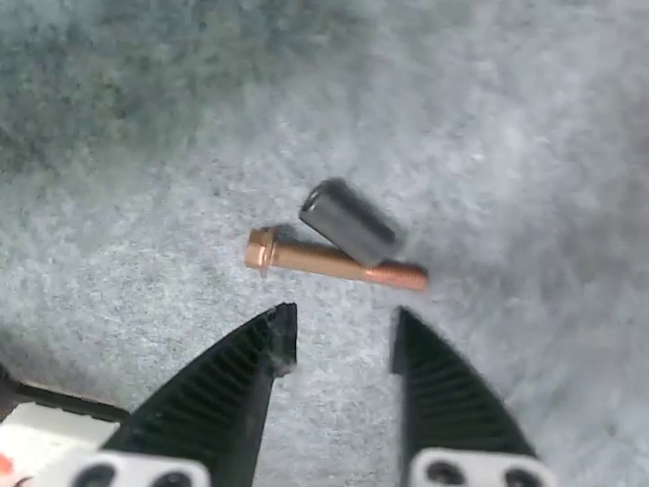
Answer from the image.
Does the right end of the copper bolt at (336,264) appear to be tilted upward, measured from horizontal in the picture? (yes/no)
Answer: no
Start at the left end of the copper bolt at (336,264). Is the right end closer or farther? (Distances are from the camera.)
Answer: farther
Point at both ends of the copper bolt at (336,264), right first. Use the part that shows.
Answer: (427,282) and (246,246)
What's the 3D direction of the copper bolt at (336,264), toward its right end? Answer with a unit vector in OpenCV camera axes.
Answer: x=0.97, y=0.20, z=0.13
